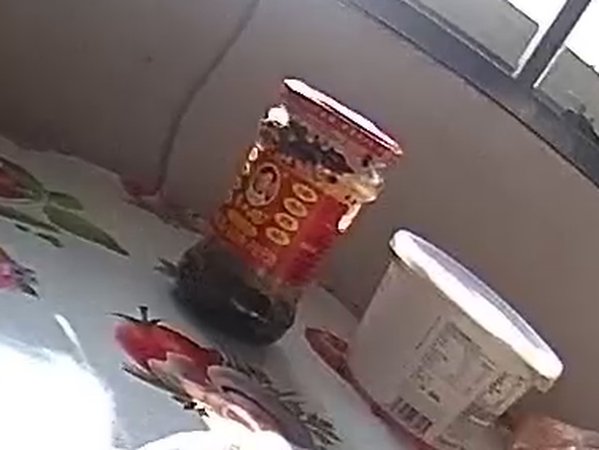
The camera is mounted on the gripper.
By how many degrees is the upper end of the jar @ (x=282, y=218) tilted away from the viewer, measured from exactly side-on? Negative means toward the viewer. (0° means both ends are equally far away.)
-11
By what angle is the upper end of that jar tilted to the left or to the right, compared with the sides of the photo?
To the right by 32°
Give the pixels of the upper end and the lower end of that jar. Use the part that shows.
(x=351, y=109) and (x=212, y=329)
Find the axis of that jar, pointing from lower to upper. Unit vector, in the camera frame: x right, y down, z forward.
[0.54, -0.82, -0.18]
